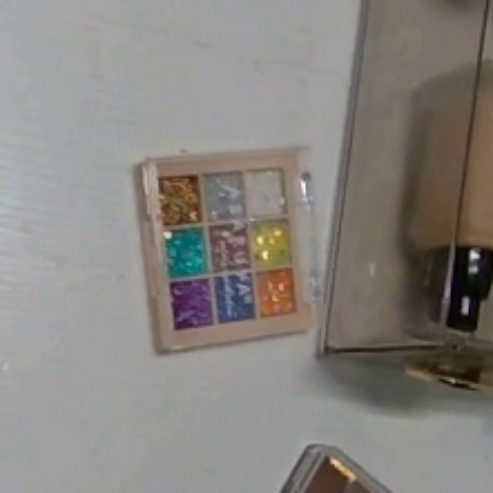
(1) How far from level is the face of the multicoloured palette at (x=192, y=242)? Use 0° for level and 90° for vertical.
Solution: 0°
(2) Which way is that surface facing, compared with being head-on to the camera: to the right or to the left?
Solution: right
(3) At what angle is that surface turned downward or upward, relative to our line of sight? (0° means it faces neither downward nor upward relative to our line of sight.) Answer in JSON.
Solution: {"direction": "up", "degrees": 9}
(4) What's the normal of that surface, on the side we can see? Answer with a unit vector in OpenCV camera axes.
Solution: x=0.57, y=-0.13, z=-0.81
